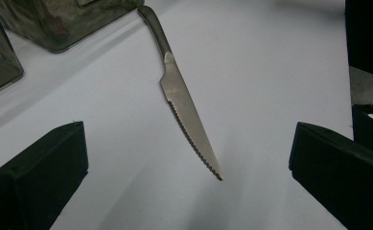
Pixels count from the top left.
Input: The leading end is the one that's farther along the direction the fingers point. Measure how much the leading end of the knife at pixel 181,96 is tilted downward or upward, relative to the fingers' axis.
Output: 36 degrees up
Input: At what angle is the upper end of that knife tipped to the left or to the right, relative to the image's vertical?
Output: 21 degrees left
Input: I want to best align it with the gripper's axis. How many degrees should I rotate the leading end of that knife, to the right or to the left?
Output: Turn it 17 degrees right
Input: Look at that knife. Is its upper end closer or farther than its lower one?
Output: Farther
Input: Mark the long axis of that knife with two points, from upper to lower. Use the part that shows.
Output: 146,3 and 213,183
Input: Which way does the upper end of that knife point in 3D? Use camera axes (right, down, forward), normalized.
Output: (-0.29, -0.78, 0.55)
